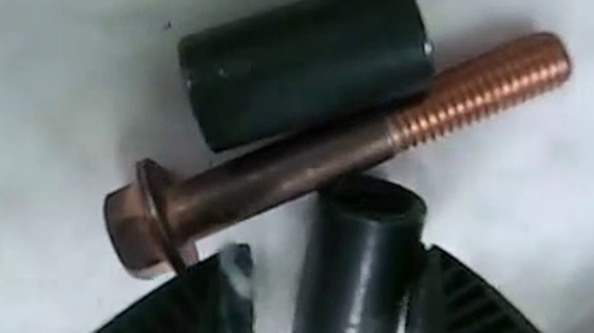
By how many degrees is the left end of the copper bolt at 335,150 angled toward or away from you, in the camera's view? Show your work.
Ends: left 112,244; right 568,52
Axis, right to left (right, down, forward): (-0.92, 0.39, 0.06)
Result: 0°
